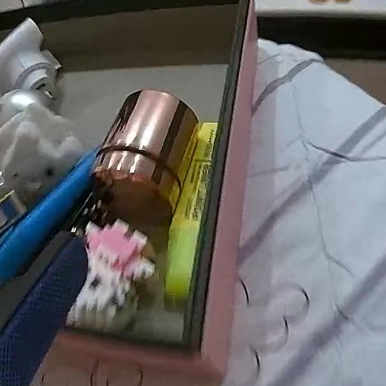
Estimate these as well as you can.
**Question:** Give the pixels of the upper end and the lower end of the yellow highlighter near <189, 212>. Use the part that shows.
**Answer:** <205, 120> and <174, 304>

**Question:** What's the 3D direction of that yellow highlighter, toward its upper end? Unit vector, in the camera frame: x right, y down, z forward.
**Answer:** x=0.14, y=-0.82, z=0.55

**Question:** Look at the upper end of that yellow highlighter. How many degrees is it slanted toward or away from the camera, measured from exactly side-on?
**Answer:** away by 33°

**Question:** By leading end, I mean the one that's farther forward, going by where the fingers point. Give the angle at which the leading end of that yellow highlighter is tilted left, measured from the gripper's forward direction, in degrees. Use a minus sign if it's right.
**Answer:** -4

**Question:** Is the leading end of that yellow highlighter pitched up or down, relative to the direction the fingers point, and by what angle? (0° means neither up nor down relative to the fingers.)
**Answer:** up by 31°

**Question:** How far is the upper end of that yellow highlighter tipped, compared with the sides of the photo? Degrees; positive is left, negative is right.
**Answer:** -10

